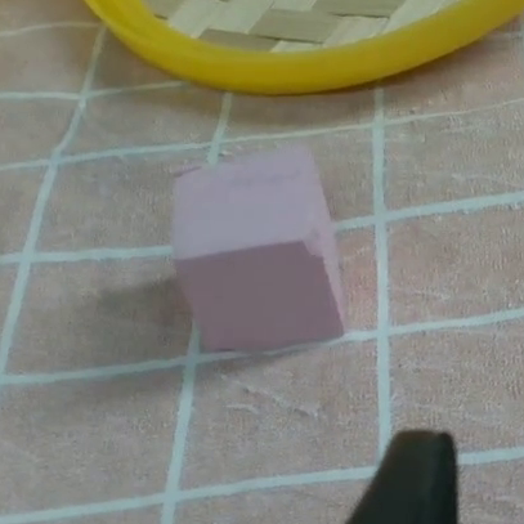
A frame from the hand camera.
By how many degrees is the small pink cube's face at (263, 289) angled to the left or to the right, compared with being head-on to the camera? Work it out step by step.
Normal (right, down, forward): (-0.04, 0.69, -0.72)
Result: to the left by 3 deg

